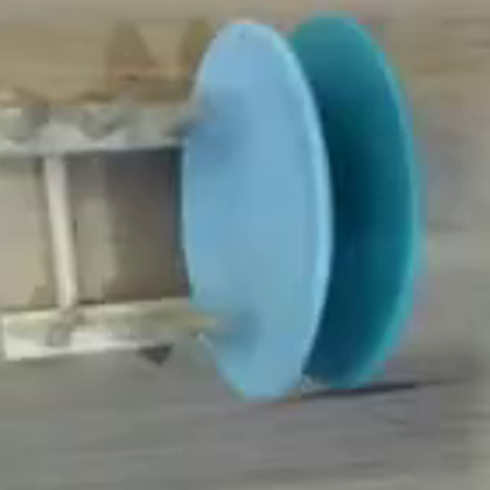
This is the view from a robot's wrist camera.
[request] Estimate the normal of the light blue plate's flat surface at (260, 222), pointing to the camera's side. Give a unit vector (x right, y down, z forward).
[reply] (-0.93, 0.04, -0.37)
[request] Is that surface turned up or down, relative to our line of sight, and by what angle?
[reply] 5° down
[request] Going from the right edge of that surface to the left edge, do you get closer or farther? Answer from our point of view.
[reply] Farther
